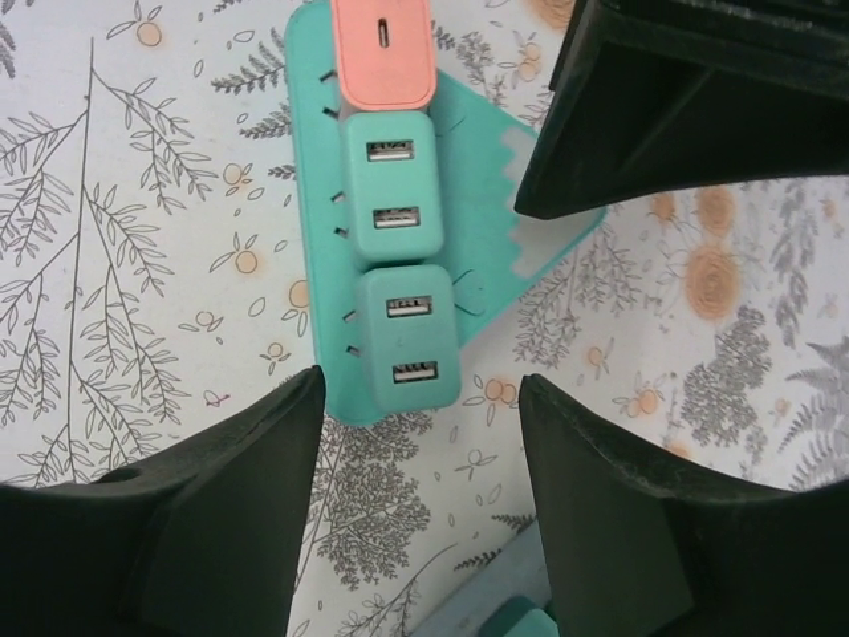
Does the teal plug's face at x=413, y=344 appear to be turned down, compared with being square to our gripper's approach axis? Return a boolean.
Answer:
False
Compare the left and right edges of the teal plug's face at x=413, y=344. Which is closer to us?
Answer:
Left.
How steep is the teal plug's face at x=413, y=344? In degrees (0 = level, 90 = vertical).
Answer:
12°.
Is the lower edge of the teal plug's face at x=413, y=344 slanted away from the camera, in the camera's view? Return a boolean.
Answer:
True
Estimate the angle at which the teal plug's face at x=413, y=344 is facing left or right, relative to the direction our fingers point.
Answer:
Right by 15°.
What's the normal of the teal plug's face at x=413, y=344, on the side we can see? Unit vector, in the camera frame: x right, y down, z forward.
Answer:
[0.19, 0.13, -0.97]
